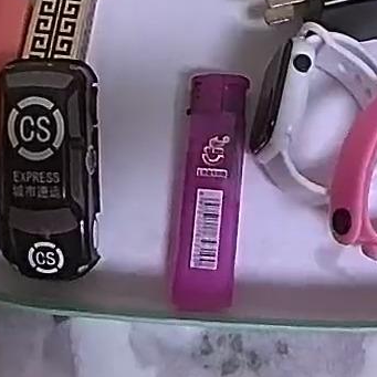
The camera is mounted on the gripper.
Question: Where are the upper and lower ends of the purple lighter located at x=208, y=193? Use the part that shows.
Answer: x=219, y=71 and x=197, y=313

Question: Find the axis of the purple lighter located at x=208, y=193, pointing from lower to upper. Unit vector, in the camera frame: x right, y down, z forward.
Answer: x=0.10, y=-0.97, z=0.21

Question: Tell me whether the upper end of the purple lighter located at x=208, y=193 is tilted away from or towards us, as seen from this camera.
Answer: away from us

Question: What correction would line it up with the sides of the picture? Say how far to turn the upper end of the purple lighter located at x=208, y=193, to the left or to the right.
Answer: turn it 5° to the left

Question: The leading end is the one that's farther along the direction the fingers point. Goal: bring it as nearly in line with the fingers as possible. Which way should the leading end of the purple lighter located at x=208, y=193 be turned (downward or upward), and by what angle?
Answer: turn it 45° downward

